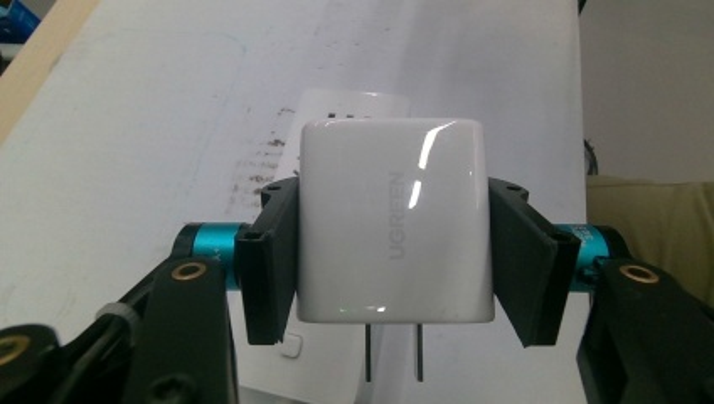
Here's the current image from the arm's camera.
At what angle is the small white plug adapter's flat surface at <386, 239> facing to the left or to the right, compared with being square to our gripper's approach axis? left by 10 deg
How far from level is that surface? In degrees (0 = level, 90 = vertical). 23 deg
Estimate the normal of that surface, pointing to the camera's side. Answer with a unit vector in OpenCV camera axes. x=-0.17, y=-0.01, z=-0.99
